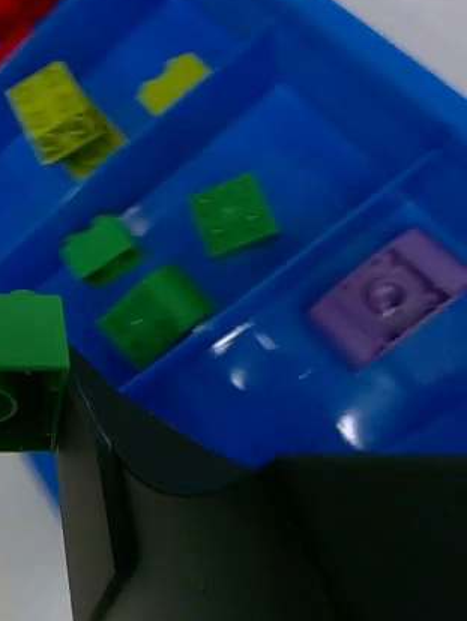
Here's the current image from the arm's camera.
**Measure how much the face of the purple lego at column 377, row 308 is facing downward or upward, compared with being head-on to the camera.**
upward by 12°

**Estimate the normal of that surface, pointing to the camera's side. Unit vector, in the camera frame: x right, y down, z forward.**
[-0.16, -0.20, -0.97]

